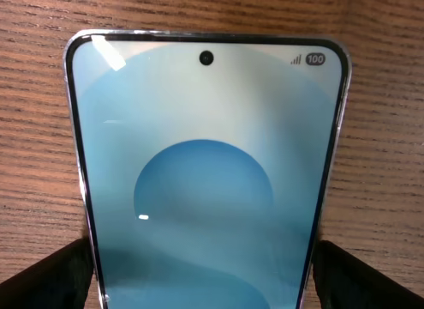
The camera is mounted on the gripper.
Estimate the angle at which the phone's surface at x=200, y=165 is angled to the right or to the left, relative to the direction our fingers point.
right by 1°
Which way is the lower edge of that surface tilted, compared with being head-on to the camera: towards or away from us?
away
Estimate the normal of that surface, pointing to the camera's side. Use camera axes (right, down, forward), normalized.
x=0.03, y=0.35, z=-0.94
